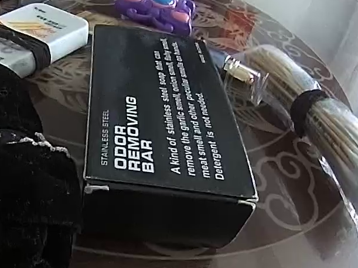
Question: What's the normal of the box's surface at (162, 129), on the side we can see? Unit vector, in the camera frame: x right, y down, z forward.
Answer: (0.28, -0.71, -0.65)

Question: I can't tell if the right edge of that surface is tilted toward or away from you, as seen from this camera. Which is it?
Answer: away from me

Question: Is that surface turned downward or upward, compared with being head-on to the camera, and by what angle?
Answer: upward by 48 degrees

